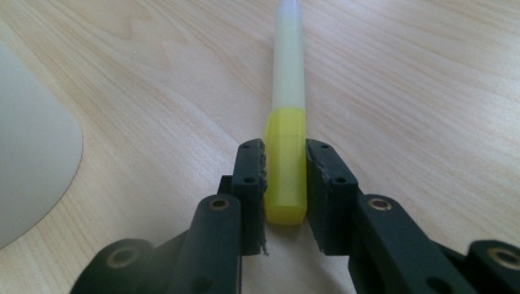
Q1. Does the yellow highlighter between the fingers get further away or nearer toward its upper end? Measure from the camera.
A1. Further away.

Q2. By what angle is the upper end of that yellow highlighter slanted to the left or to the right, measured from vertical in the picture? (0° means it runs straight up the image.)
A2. 2 degrees to the right.

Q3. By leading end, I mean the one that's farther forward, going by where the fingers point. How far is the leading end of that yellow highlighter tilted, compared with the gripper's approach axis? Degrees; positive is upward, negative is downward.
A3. 44

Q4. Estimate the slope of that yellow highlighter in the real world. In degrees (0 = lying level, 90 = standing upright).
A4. 4 degrees.

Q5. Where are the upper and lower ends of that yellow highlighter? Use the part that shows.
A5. <290, 0> and <284, 224>

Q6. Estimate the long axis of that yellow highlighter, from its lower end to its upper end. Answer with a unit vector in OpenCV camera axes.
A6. [0.07, -0.88, 0.47]

